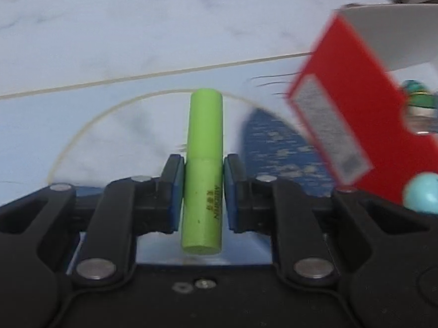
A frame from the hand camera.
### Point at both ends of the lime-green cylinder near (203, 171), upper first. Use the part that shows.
(206, 89) and (200, 254)

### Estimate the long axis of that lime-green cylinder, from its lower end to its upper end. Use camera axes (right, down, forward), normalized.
[0.01, -0.88, 0.48]

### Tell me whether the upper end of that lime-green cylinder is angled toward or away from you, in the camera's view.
away

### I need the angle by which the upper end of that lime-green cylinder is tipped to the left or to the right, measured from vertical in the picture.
right by 2 degrees

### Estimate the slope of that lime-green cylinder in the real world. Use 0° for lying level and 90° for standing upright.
0 degrees

